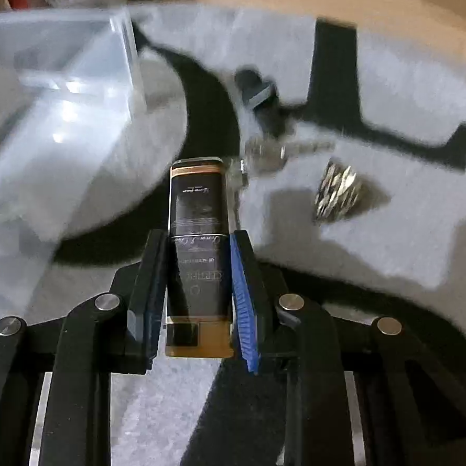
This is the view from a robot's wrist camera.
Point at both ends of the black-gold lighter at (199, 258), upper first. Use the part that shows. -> (198, 158) and (198, 358)
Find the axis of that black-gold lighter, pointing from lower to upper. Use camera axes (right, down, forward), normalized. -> x=-0.05, y=-0.94, z=0.34
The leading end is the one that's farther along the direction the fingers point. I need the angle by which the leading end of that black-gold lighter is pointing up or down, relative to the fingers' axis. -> 43° up.
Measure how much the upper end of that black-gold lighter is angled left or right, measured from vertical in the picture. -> 0°.
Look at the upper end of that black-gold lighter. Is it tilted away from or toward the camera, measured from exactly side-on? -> Away.
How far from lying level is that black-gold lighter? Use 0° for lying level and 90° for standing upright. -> 4°.
